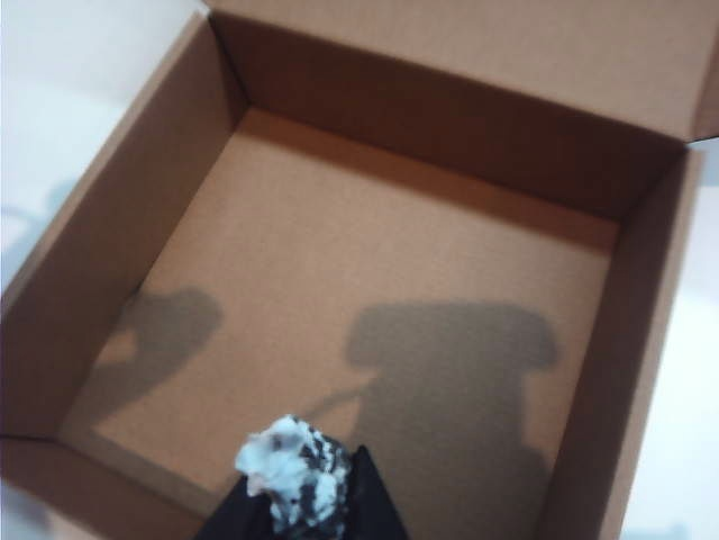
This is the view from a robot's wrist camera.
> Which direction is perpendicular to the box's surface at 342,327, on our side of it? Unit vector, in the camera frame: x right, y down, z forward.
x=-0.09, y=-0.34, z=-0.94
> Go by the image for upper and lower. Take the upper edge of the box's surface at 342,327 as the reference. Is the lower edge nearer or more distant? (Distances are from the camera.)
Nearer
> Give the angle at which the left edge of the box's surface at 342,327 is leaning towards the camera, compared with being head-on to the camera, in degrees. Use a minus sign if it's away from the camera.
-7
